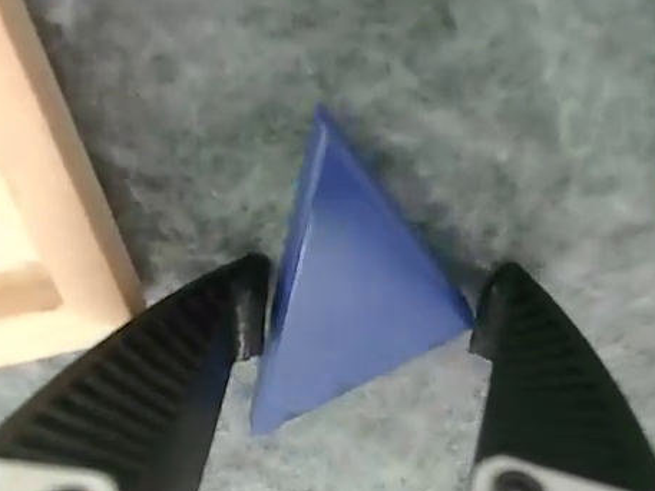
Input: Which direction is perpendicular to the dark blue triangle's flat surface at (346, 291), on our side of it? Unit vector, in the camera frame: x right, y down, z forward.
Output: x=0.12, y=0.53, z=-0.84
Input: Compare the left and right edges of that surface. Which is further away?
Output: right
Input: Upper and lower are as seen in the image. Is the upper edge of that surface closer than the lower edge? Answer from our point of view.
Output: yes
